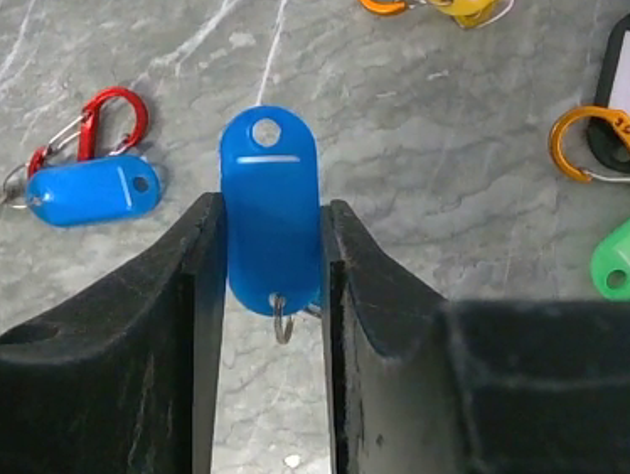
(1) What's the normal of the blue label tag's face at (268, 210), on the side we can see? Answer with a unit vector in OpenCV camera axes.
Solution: [-0.02, 0.24, -0.97]
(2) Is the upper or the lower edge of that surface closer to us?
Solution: upper
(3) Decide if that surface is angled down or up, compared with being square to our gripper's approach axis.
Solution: up
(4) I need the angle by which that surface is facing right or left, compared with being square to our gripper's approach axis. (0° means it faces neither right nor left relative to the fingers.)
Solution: 3° left
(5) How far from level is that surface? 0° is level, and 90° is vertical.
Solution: 16°
